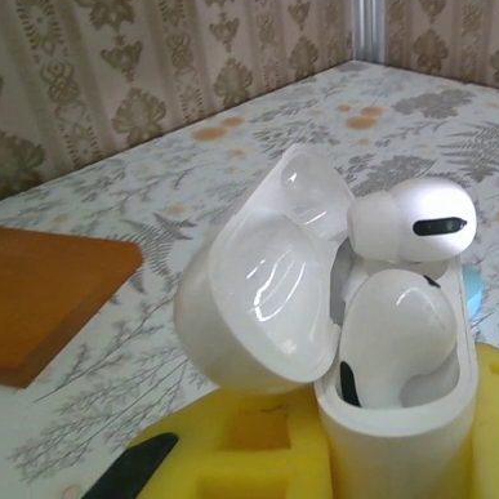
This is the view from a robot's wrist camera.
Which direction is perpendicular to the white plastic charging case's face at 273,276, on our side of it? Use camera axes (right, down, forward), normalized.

[0.64, -0.56, -0.53]

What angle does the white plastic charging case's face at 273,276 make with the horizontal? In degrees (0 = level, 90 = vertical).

48 degrees

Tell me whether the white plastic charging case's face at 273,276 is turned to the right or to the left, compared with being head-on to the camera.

right

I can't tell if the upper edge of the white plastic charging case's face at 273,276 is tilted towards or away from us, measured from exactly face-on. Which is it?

away

